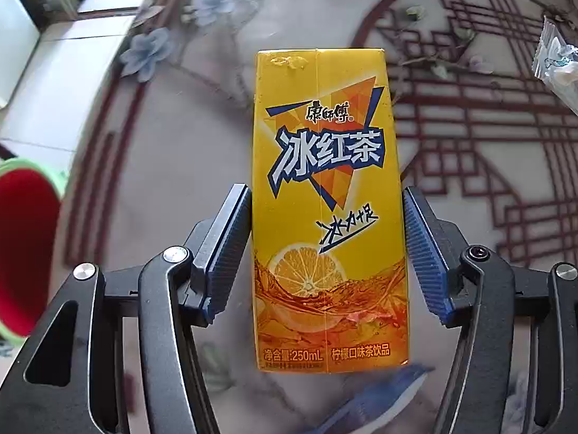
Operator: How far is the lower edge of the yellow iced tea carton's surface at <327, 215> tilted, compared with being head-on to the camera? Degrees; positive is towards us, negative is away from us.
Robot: 4
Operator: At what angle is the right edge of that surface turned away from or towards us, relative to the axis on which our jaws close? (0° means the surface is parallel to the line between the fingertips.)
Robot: 0°
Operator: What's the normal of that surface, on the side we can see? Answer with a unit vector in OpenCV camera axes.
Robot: x=-0.09, y=-0.06, z=-0.99
